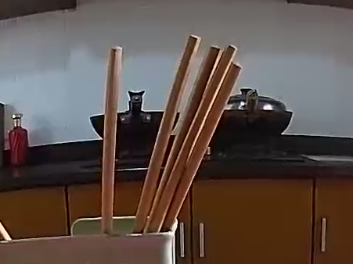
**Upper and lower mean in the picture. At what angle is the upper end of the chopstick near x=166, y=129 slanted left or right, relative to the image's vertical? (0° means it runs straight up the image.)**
right by 16 deg

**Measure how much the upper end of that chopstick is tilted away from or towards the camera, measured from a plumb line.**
towards by 15 deg

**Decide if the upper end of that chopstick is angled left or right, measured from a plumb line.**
right

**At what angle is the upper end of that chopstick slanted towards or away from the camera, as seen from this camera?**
towards by 13 deg

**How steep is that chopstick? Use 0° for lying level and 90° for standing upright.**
69 deg

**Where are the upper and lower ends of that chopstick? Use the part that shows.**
x=194, y=35 and x=140, y=226

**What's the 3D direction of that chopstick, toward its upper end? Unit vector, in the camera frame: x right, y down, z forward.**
[0.26, -0.94, -0.22]

